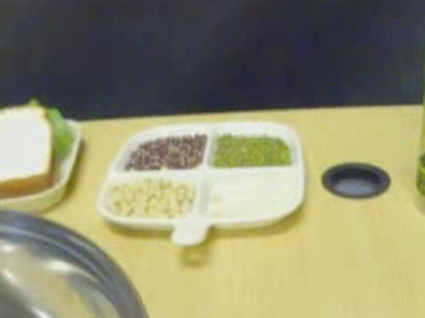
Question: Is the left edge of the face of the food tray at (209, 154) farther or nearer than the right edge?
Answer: farther

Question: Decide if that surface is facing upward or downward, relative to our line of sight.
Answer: up

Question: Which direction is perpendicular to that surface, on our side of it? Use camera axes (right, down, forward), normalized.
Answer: [-0.12, -0.85, -0.51]

